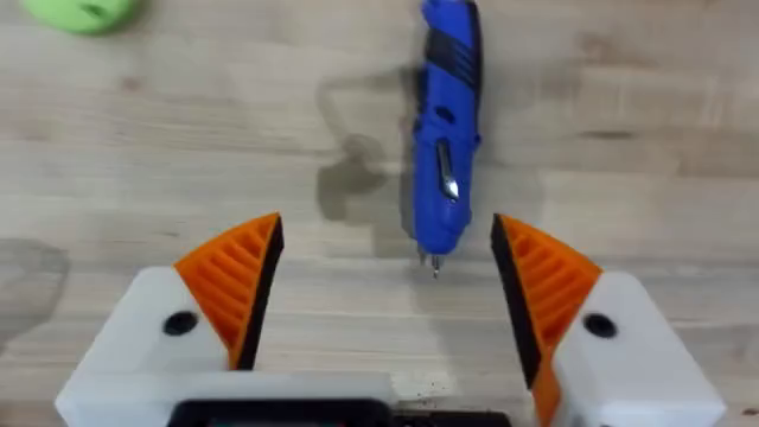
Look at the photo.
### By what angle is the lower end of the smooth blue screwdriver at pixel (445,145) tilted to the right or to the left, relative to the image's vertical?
To the left by 4°.

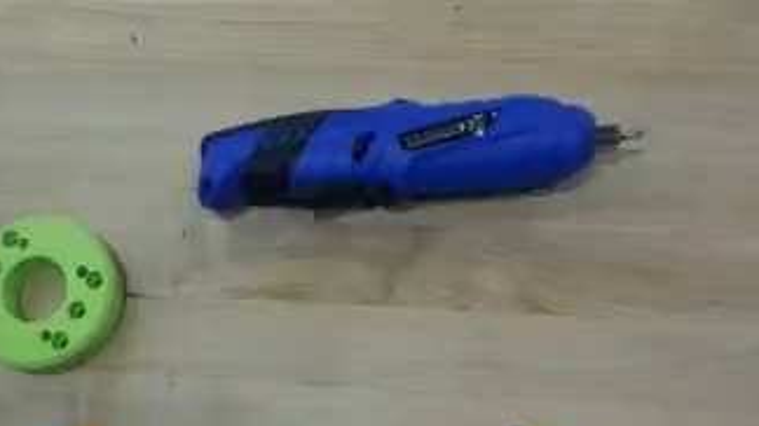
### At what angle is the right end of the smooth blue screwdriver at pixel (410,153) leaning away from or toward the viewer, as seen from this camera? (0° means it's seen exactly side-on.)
Toward the viewer by 1°.

